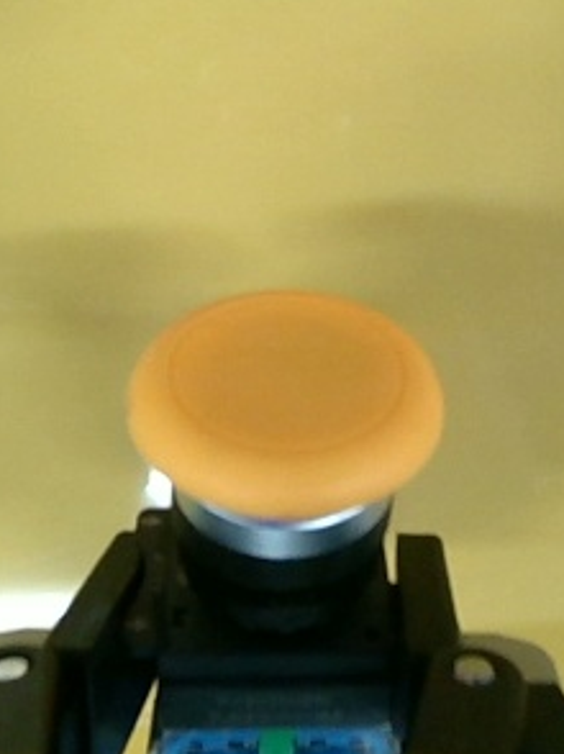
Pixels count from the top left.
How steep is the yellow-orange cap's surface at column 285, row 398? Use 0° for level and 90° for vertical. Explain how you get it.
Normal (right, down, forward): [-0.08, -0.65, -0.75]
Up: [0.01, 0.59, -0.80]
Result: 77°.
